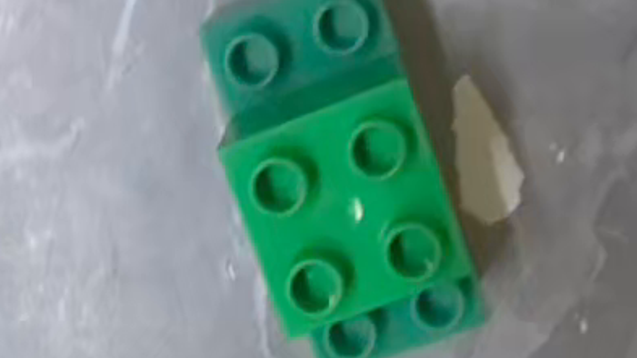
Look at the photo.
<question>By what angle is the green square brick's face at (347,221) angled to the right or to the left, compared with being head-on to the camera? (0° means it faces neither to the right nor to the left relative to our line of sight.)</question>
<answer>right by 6 degrees</answer>
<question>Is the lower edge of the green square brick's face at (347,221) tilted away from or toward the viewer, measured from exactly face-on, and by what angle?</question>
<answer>away by 17 degrees</answer>
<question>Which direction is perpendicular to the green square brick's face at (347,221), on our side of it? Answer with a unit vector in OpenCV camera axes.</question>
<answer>[0.07, 0.26, -0.96]</answer>
